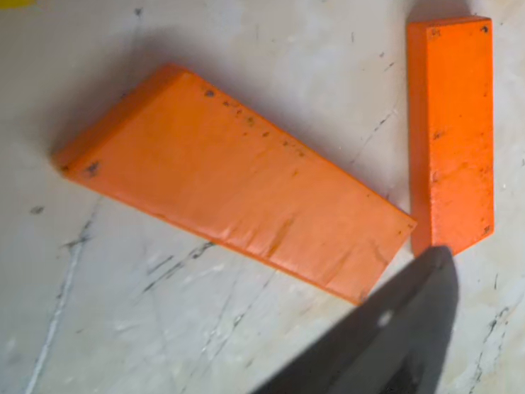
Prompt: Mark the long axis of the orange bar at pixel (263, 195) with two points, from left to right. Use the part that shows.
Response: (111, 107) and (387, 267)

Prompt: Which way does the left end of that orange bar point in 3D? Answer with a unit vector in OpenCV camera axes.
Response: x=-0.71, y=-0.54, z=-0.45

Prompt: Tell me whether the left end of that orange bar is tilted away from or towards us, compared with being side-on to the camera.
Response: Towards us.

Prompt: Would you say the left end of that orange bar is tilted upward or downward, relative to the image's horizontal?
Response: Upward.

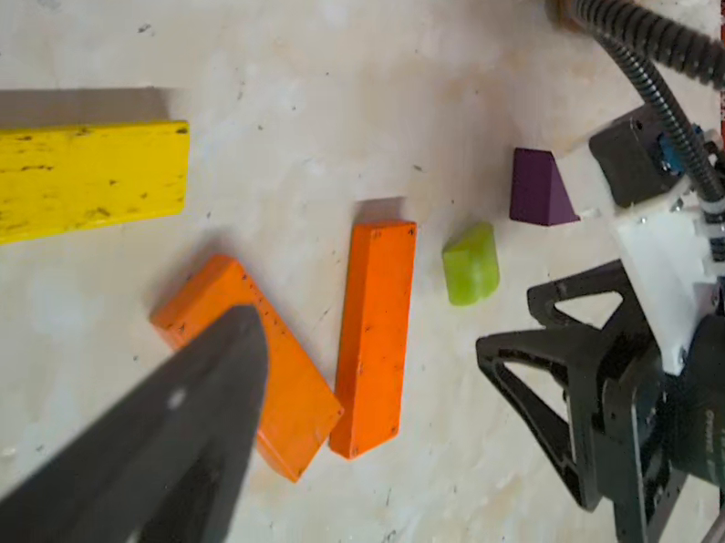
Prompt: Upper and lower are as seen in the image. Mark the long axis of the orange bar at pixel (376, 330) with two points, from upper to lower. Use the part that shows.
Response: (386, 220) and (365, 457)

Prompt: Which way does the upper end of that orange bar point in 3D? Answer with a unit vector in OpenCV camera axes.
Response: x=0.04, y=-0.97, z=-0.24

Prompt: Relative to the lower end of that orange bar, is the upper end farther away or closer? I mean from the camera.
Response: Closer.

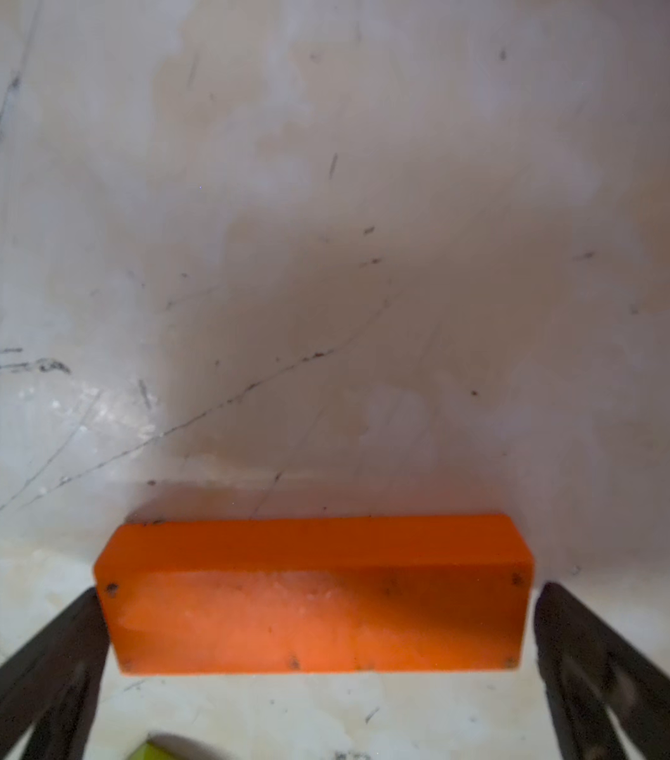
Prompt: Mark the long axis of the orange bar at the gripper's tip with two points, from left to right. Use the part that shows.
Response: (88, 601) and (540, 597)

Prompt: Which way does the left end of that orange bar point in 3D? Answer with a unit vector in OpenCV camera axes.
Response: x=-1.00, y=0.02, z=-0.03

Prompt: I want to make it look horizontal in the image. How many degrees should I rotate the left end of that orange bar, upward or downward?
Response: Turn it upward by 1°.

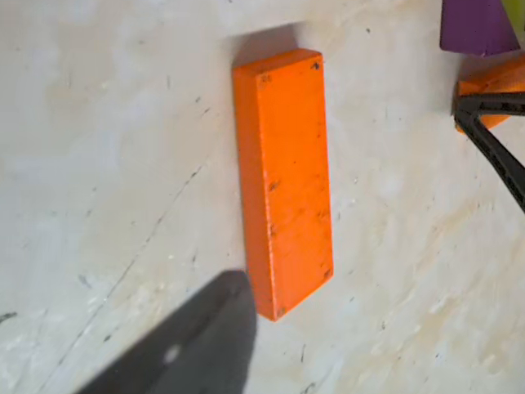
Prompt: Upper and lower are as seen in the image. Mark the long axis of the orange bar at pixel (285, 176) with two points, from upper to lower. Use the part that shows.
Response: (278, 51) and (293, 314)

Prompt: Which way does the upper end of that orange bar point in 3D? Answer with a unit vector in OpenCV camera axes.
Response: x=-0.12, y=-0.88, z=-0.46

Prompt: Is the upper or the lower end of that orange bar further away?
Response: The lower end.

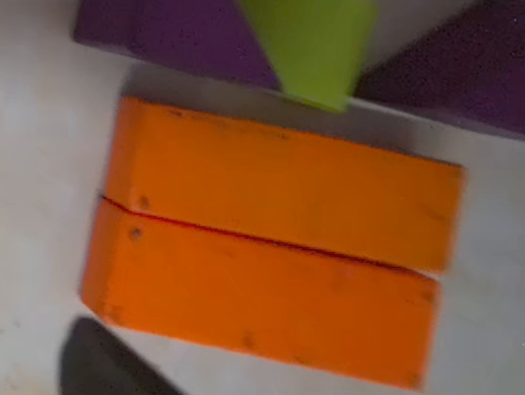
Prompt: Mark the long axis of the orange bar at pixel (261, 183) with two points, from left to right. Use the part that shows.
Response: (109, 150) and (460, 225)

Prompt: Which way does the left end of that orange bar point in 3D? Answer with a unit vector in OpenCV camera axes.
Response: x=-0.75, y=-0.12, z=-0.65

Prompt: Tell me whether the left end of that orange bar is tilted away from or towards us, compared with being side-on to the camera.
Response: Towards us.

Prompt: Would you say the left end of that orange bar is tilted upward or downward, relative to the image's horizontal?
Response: Upward.

